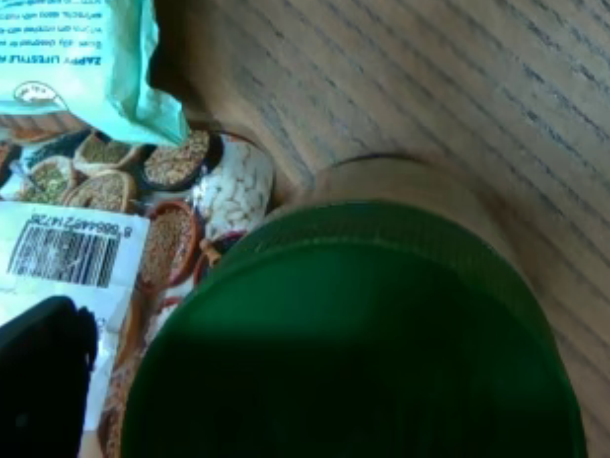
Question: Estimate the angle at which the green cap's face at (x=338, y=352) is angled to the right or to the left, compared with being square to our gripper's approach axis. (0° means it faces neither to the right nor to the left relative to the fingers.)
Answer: to the left by 2°

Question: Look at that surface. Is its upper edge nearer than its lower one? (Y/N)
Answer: Y

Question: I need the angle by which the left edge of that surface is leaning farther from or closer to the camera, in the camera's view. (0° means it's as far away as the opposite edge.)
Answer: farther from the camera by 6°

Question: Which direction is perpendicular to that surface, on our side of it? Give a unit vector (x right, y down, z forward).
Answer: [-0.14, 0.26, -0.96]

